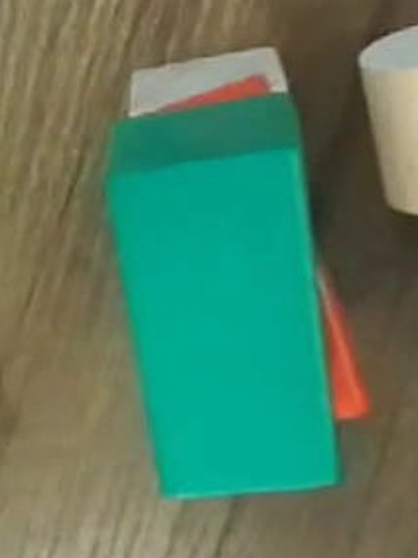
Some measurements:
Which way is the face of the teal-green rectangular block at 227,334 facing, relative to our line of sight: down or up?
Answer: down
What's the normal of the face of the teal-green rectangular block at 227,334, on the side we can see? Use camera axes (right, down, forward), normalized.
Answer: (0.01, 0.41, -0.91)
